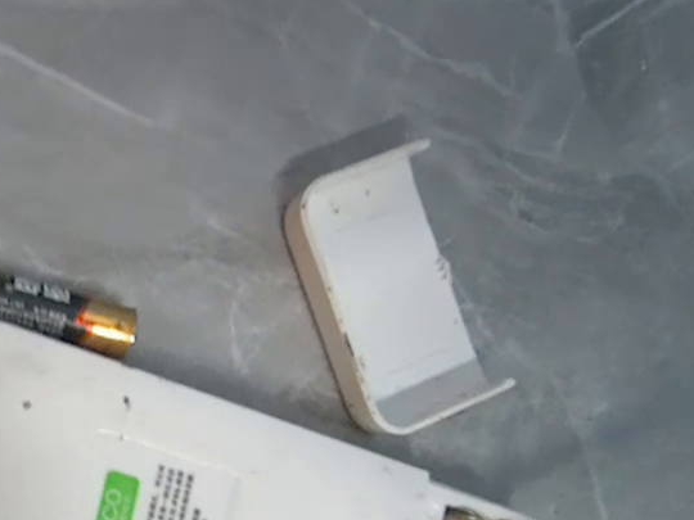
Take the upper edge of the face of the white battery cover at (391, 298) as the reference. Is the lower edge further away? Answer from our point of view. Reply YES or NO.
NO
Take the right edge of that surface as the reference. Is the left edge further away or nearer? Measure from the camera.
nearer
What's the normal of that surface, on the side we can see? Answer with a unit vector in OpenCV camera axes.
(0.54, -0.19, -0.82)
